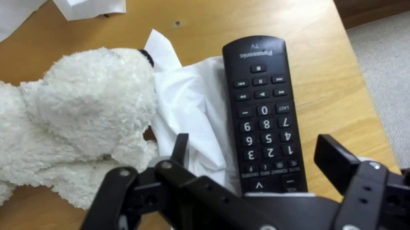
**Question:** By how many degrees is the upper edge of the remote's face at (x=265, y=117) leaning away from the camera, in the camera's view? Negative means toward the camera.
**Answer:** 5

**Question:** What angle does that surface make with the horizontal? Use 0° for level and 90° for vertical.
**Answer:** 1 degree

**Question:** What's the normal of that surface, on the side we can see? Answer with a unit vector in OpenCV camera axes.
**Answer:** [-0.01, -0.09, -1.00]

